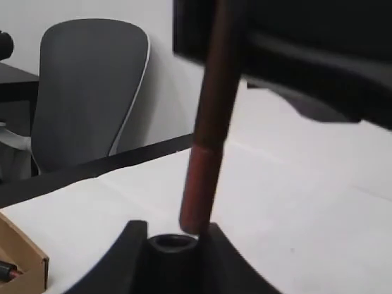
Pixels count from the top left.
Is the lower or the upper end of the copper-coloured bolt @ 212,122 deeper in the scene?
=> the lower end
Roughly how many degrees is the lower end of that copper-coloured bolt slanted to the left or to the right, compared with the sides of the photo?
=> to the left by 9°
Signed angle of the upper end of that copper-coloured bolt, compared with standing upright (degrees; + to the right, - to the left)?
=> 1
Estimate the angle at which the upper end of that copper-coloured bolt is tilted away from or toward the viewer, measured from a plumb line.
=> toward the viewer by 5°
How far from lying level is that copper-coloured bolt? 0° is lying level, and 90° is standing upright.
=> 85°
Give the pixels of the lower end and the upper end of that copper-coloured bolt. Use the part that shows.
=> 195,235 and 232,0
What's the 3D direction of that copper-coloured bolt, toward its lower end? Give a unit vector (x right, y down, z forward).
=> x=-0.12, y=0.90, z=0.43
